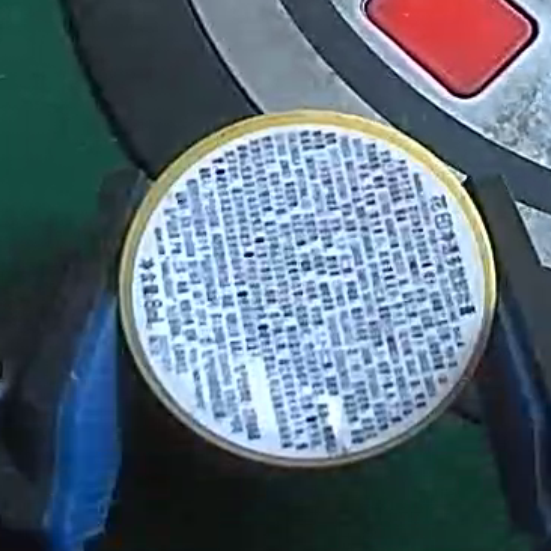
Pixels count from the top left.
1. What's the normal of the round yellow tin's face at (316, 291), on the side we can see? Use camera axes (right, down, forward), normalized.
(-0.01, -0.32, -0.95)
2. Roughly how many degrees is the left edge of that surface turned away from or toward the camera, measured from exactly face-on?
Toward by 2°
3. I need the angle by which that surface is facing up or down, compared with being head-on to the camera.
Up by 18°
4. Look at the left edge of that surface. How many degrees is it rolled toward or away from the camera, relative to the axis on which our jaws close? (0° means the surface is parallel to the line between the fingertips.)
0°
